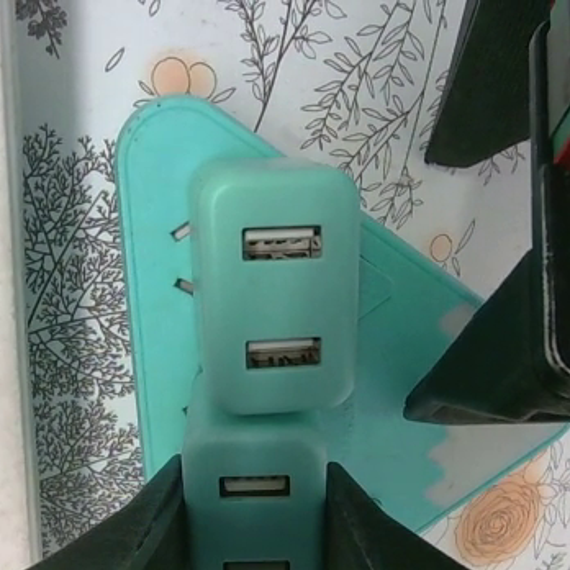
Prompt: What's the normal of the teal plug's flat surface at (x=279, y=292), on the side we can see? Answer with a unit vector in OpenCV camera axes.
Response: (0.14, 0.23, -0.96)

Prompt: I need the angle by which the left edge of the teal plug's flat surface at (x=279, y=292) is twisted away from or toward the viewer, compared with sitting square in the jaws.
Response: 7° toward

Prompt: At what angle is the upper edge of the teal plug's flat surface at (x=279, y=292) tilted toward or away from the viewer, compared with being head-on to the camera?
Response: 14° toward

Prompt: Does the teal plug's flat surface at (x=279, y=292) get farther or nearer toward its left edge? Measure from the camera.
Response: nearer

